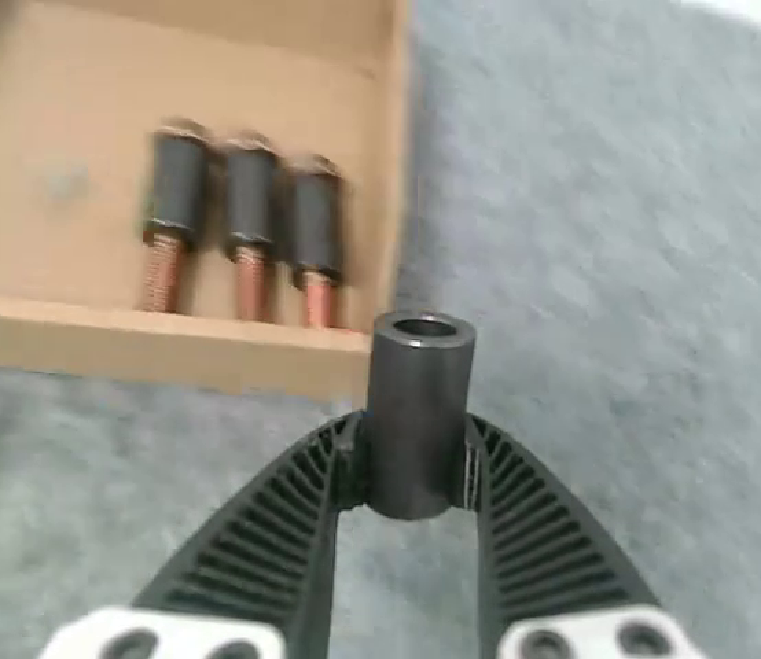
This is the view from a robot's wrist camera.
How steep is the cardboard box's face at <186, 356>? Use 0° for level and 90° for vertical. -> 87°
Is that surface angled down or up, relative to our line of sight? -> Down
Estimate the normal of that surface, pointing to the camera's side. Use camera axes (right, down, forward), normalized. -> (-0.07, 0.89, -0.45)
